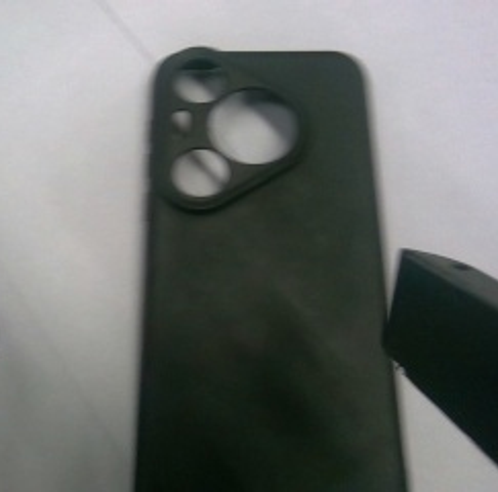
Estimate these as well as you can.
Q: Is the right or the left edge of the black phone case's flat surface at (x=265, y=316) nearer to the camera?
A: the left edge
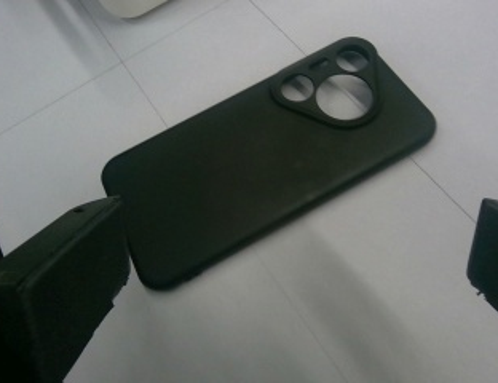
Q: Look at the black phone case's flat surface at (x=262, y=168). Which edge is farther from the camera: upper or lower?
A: the upper edge
